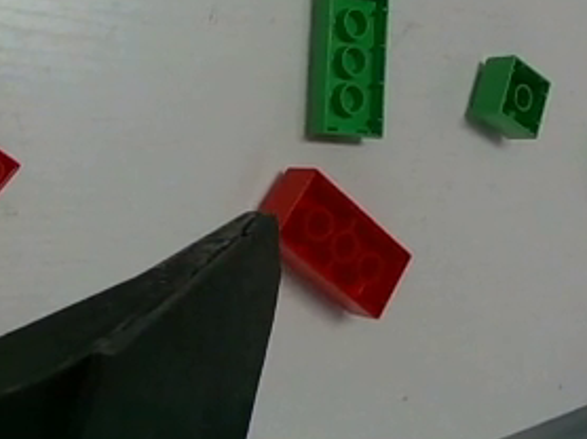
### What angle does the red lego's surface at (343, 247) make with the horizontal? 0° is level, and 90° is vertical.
2 degrees

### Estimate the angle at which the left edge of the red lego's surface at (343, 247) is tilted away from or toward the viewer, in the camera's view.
37 degrees toward

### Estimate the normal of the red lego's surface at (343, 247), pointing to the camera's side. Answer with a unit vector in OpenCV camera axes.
x=0.55, y=0.09, z=-0.83

